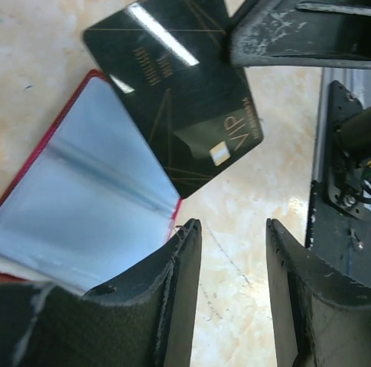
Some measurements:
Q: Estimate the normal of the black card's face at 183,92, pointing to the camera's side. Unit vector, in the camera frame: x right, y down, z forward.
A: x=0.44, y=0.45, z=-0.78
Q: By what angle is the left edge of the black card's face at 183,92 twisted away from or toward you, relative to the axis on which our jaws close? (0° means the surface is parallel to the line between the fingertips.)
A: Toward me by 33 degrees
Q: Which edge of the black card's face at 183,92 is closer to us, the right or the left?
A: The left edge
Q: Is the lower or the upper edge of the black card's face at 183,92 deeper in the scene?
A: The lower edge
